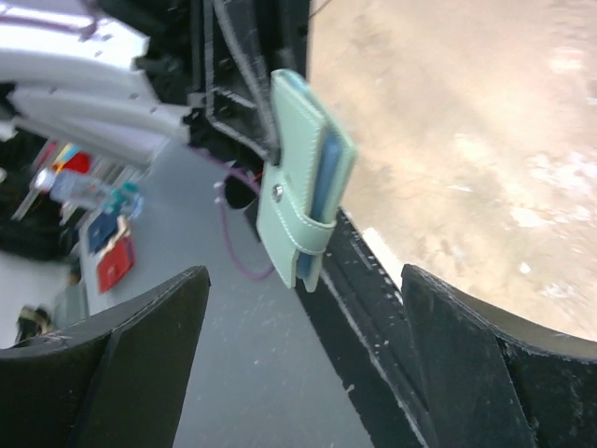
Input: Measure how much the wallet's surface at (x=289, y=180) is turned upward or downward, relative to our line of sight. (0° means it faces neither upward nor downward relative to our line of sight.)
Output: 6 degrees down.
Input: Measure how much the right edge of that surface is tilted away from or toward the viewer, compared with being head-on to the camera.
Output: 67 degrees toward.
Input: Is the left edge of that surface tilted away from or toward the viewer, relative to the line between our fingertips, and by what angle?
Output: 65 degrees away.
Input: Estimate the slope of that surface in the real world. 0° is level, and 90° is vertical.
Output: 35 degrees.
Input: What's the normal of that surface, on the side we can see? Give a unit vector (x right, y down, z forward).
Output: [-0.91, 0.09, -0.40]
